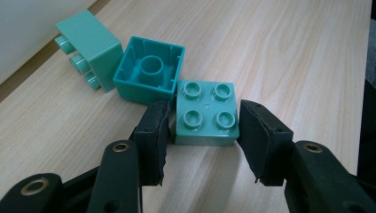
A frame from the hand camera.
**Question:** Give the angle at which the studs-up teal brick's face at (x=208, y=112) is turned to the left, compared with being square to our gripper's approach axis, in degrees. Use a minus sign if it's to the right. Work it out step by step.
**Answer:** Normal (right, down, forward): (0.15, -0.40, -0.90)
Fingers: (0.00, -0.30, 0.95)
Result: -11

